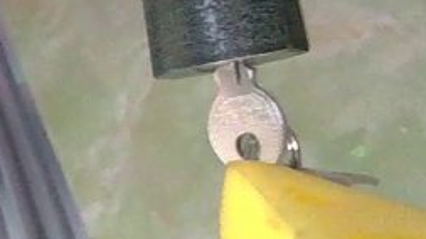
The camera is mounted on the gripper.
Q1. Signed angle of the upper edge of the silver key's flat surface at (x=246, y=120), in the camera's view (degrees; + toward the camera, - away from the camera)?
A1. 4

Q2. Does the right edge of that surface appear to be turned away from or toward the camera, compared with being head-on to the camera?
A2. Toward the camera.

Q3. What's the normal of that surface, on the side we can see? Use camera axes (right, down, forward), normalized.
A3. [-0.61, 0.05, -0.79]

